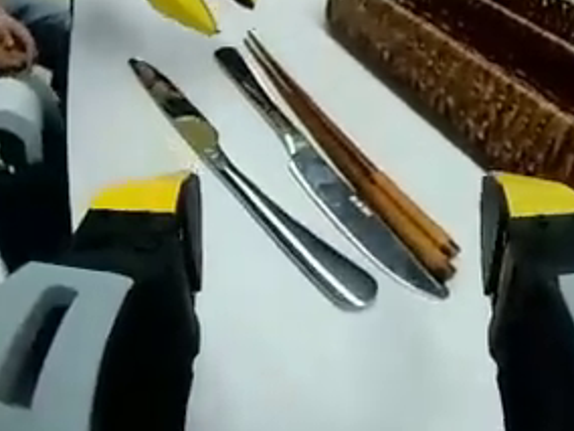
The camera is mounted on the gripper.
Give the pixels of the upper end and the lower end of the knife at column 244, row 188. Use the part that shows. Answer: column 136, row 54 and column 367, row 305
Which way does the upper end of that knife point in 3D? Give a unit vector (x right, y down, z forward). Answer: x=-0.61, y=-0.63, z=0.47
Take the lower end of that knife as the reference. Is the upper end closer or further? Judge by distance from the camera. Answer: further
